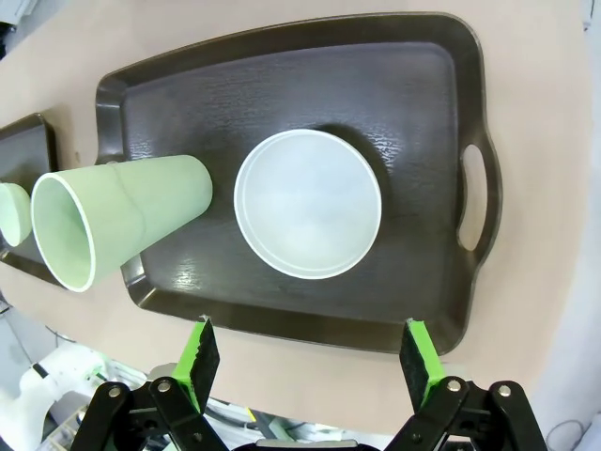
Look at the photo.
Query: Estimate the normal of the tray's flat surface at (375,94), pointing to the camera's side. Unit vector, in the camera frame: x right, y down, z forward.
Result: [-0.32, 0.29, -0.90]
